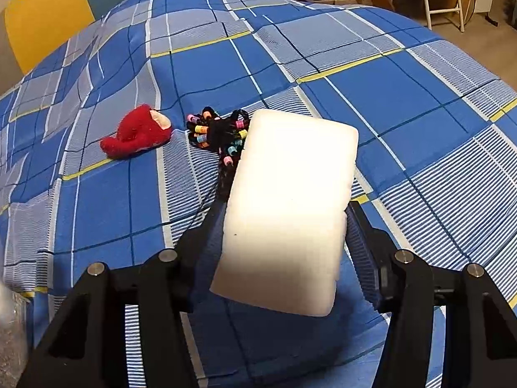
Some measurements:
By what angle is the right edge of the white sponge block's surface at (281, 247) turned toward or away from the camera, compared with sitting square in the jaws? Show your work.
Normal (right, down, forward): (-0.20, -0.12, -0.97)
Line between the fingertips: (1.00, 0.01, -0.10)
Result: toward by 6 degrees

